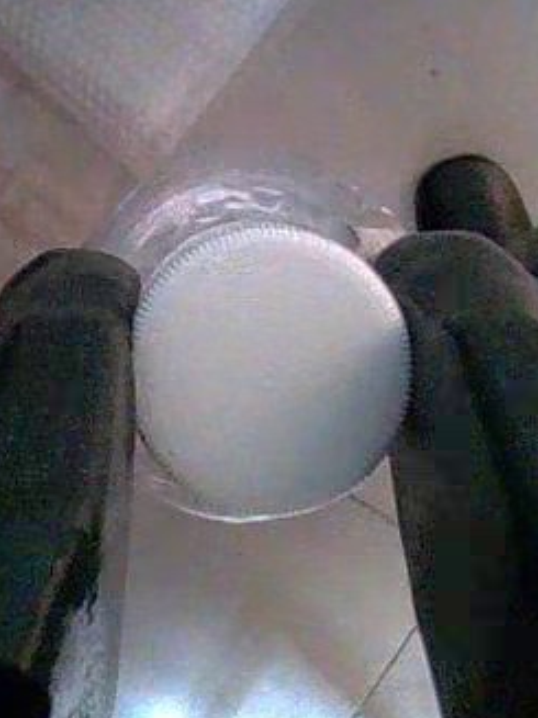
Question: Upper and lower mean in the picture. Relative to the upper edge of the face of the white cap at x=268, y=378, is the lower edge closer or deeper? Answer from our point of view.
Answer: deeper

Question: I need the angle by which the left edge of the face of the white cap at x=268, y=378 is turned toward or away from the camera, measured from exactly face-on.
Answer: toward the camera by 1°

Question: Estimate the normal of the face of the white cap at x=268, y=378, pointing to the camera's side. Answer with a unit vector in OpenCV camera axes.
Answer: [0.01, 0.25, -0.97]

